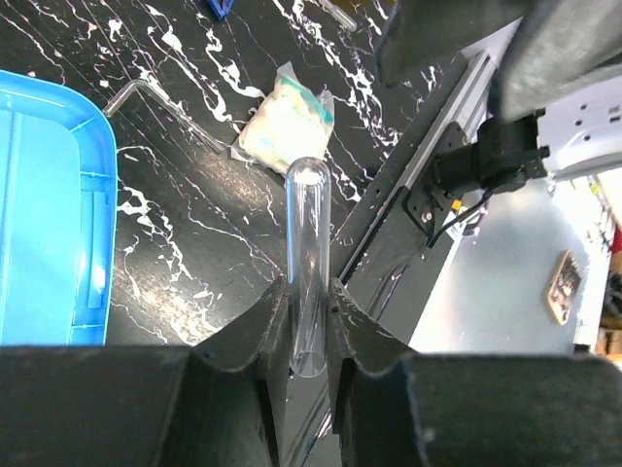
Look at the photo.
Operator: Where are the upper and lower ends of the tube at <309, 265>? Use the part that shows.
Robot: <309, 158> and <309, 377>
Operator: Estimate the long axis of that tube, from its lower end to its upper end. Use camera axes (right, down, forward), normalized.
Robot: (0.00, -0.91, -0.42)
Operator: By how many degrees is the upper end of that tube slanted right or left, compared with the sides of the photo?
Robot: 0°
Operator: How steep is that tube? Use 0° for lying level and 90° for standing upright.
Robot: 29°
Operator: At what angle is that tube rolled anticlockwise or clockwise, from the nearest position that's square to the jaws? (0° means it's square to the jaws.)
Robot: anticlockwise by 1°
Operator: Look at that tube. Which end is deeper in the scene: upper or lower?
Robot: lower
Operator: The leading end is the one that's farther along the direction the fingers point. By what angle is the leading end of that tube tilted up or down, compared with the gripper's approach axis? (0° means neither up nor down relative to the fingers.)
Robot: up by 66°
